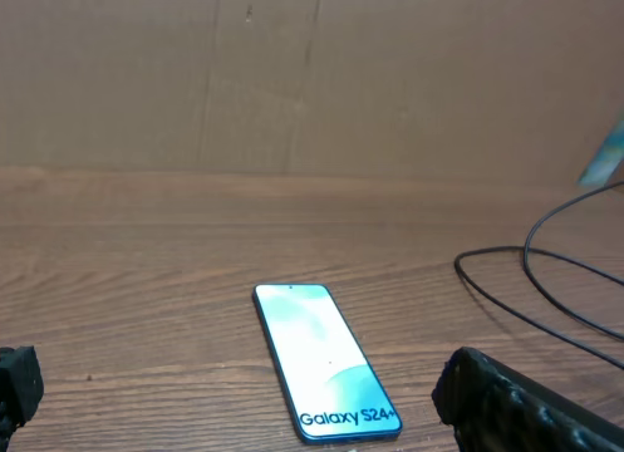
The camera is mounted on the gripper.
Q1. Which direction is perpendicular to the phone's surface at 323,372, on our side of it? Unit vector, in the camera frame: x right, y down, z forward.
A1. (0.23, -0.85, -0.47)

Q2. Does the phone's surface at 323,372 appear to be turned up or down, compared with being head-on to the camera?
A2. Up

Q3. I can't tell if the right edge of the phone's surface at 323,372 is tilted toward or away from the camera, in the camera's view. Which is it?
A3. Away from the camera

